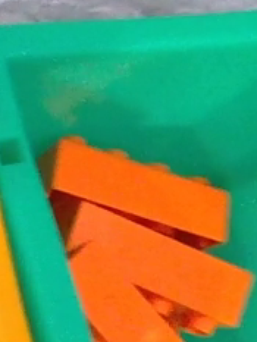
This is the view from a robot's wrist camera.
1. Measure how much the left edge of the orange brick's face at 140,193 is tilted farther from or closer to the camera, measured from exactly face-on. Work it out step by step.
Normal (right, down, forward): [0.56, -0.37, -0.74]
Result: Closer by 38 degrees
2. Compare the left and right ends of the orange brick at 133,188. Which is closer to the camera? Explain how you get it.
Ends: left 43,155; right 234,224
Axis, right to left (right, down, forward): [-0.82, -0.36, -0.45]
Result: Left
